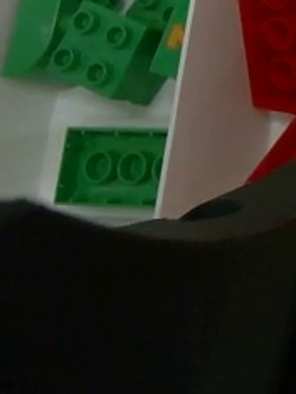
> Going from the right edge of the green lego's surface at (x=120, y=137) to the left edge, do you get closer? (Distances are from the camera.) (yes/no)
no
